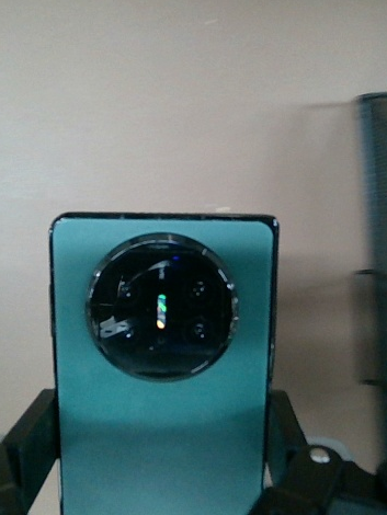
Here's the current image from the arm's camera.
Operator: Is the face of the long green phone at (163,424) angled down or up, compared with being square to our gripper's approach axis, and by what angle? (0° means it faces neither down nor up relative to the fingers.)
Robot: down by 2°
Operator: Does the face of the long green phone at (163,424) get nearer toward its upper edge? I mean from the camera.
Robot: yes
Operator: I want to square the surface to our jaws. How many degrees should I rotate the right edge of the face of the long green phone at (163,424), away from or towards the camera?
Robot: turn it towards the camera by 1°
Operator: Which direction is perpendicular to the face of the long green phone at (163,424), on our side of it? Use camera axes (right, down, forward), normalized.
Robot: (0.02, 0.16, -0.99)
